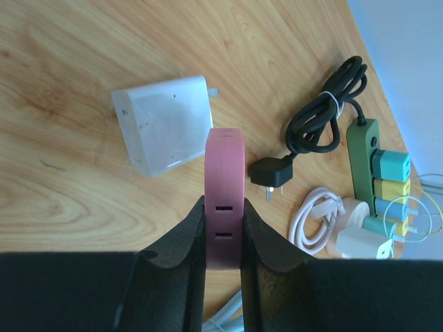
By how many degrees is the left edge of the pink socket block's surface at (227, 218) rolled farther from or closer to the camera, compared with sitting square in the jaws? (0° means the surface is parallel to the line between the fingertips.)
3° closer to the camera

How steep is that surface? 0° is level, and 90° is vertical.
40°

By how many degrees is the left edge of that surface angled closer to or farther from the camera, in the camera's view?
3° closer to the camera

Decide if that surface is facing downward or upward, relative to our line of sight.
Downward

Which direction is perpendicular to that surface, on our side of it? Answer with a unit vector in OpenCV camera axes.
x=0.03, y=0.13, z=-0.99

